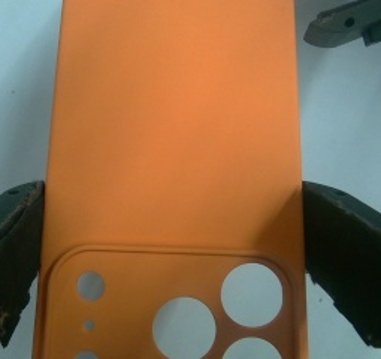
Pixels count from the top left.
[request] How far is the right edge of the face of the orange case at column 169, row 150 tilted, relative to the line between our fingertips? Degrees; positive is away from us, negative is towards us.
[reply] 1
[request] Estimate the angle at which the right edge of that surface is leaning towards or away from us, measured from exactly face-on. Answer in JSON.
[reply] {"direction": "away", "degrees": 6}
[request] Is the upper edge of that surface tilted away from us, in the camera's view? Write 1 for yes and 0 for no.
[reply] 1
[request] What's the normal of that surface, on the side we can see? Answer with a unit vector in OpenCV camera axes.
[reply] [0.16, -0.14, -0.98]
